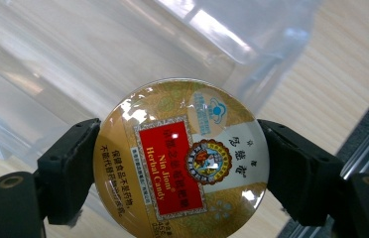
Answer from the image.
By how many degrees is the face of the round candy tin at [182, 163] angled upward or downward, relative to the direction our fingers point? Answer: 15° up
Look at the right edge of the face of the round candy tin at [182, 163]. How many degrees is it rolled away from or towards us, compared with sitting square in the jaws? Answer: 0°
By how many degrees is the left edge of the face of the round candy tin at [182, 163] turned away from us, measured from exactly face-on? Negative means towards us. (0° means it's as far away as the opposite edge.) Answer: -6
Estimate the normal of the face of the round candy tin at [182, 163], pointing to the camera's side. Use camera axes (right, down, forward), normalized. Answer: [0.12, 0.04, -0.99]
